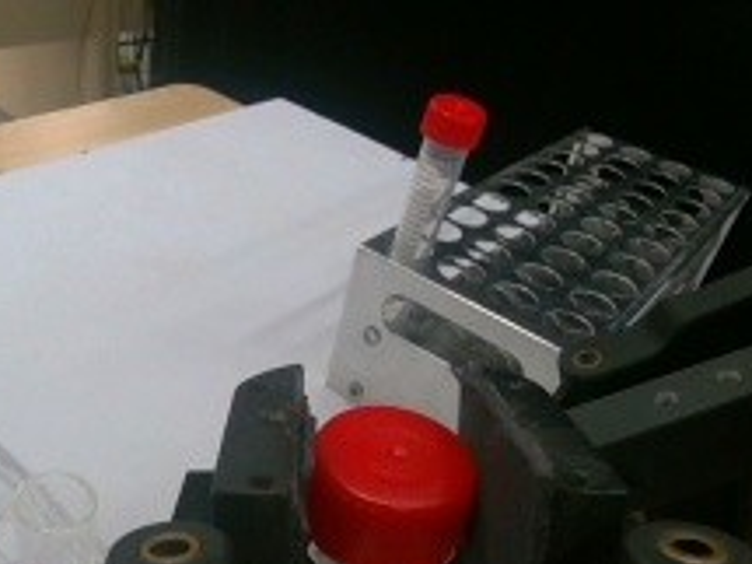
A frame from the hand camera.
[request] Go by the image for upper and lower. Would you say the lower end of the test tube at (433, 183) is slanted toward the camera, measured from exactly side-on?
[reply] no
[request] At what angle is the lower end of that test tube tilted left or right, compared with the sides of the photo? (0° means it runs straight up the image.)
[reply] left by 18°
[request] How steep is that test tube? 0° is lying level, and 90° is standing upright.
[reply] 83°
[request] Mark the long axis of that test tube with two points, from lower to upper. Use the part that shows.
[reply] (406, 265) and (462, 96)
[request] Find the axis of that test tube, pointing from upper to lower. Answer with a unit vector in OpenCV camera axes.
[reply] x=-0.23, y=0.77, z=0.59
